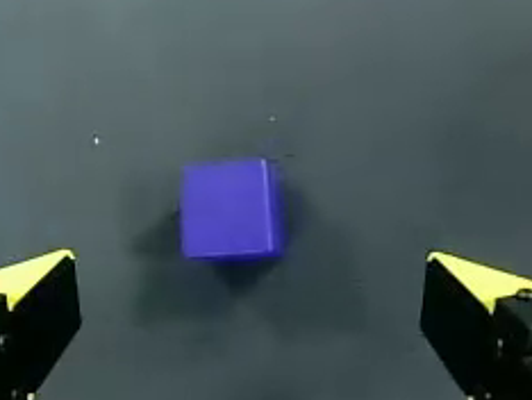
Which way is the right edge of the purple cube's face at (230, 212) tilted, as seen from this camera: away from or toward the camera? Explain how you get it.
Normal (right, down, forward): (-0.17, -0.19, -0.97)
Result: toward

